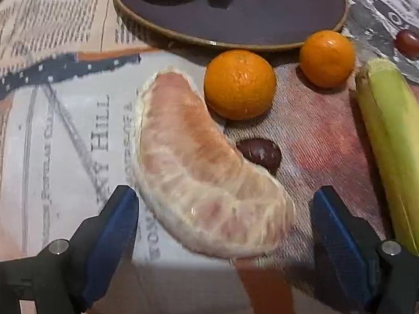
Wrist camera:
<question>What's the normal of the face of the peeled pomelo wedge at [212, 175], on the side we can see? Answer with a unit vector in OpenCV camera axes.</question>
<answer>(0.23, -0.53, -0.81)</answer>
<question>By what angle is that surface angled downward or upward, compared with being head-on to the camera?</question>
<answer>Upward by 30°</answer>
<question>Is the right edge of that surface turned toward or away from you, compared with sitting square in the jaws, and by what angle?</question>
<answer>Away from me by 15°</answer>
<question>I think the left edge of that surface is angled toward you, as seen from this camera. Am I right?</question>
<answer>Yes</answer>
